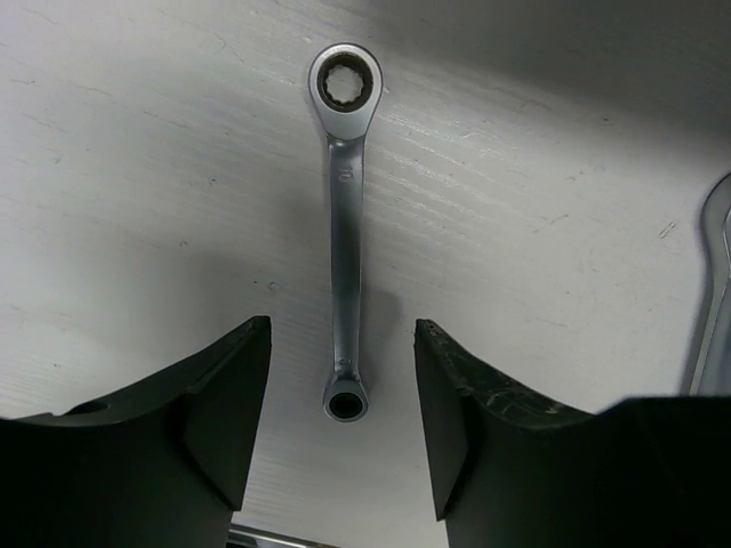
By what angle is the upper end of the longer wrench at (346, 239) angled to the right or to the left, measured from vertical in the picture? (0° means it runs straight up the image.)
0 degrees
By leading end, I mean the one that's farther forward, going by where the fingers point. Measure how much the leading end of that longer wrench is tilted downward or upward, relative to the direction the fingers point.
63 degrees up
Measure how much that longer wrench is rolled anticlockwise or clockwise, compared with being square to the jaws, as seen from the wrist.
1 degree clockwise
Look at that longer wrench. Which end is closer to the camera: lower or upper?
upper
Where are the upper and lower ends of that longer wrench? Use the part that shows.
(347, 44) and (345, 421)
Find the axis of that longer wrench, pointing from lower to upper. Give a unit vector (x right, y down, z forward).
[0.02, -0.92, -0.40]
